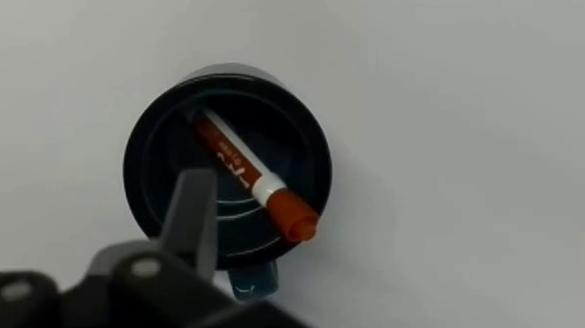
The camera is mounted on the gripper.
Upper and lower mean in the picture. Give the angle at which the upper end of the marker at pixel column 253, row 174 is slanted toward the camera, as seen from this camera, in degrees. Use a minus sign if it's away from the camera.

-35

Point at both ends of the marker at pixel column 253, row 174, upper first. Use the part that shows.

column 194, row 111 and column 312, row 237

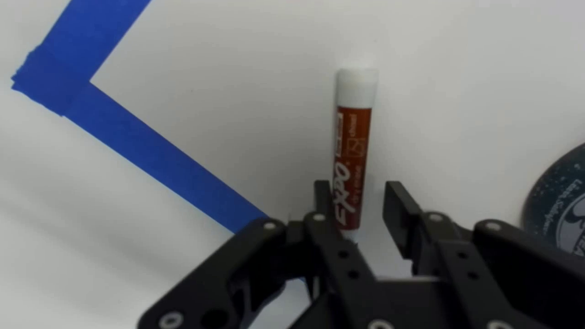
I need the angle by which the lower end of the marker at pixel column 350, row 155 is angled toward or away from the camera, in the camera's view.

21 degrees away

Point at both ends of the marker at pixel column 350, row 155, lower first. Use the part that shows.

column 346, row 240 and column 355, row 68

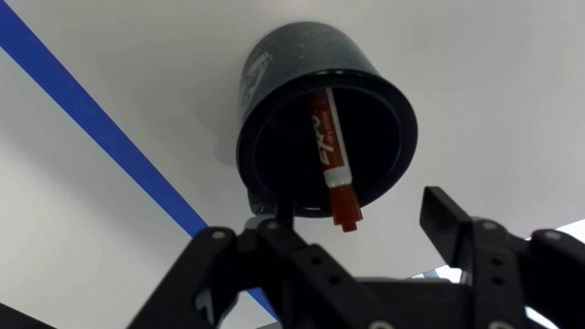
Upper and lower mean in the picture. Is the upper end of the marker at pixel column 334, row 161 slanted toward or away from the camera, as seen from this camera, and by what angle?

3 degrees away

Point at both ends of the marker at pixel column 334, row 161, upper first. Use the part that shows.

column 320, row 90 and column 349, row 231

